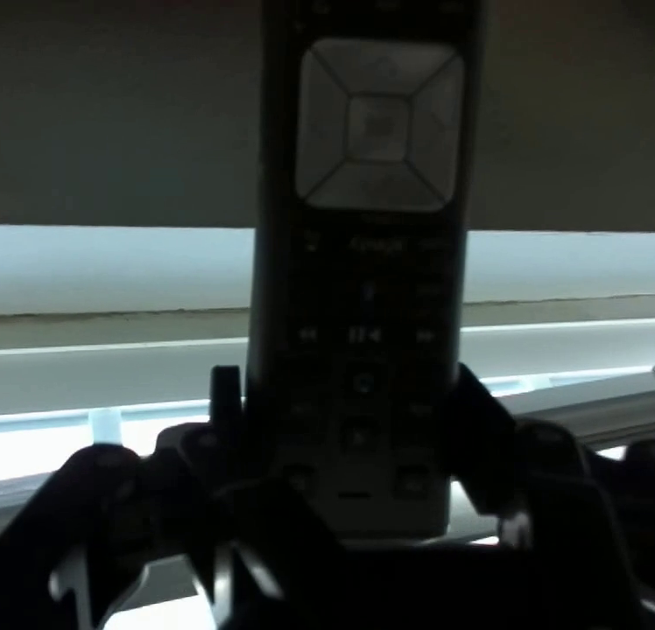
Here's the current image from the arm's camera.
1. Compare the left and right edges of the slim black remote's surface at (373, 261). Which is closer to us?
The left edge.
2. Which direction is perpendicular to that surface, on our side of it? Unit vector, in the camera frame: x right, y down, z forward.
(0.18, 0.13, -0.98)
